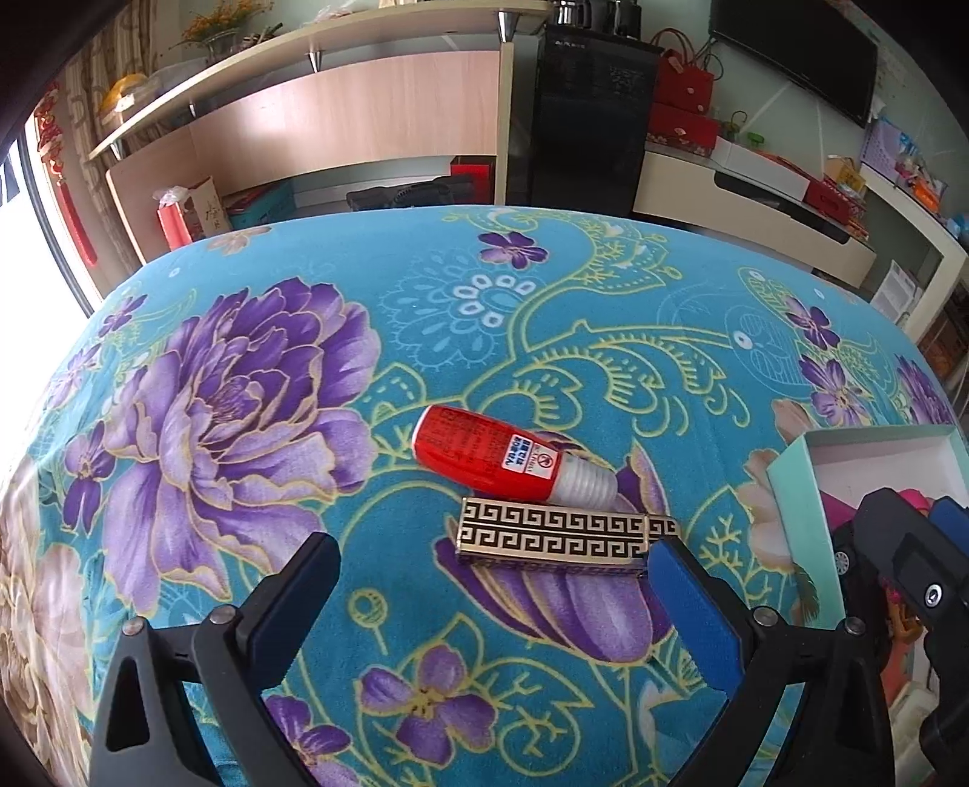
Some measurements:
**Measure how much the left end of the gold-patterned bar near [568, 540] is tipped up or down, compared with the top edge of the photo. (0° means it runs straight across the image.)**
5° up.

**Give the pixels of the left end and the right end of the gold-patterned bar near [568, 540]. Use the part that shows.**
[458, 527] and [679, 545]

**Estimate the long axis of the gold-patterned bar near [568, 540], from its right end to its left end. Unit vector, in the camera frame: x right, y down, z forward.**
[-0.99, -0.11, 0.07]

